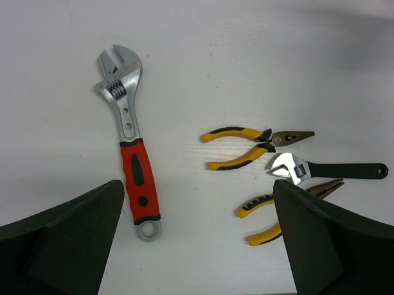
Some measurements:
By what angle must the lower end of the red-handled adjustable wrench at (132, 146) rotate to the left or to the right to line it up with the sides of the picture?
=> Turn it 12 deg left
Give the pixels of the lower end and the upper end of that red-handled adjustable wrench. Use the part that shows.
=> (153, 240) and (110, 45)
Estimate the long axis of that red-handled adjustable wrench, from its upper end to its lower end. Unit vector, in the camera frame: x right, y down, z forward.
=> [0.21, 0.98, -0.05]
